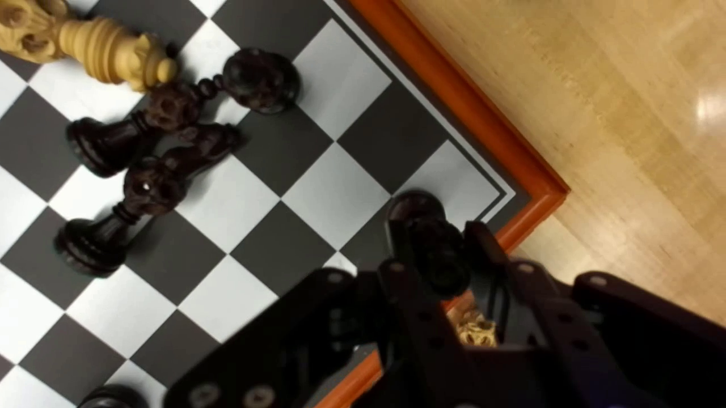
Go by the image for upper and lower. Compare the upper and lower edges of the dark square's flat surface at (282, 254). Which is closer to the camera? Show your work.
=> Normal (right, down, forward): x=0.04, y=0.19, z=-0.98
Result: the upper edge
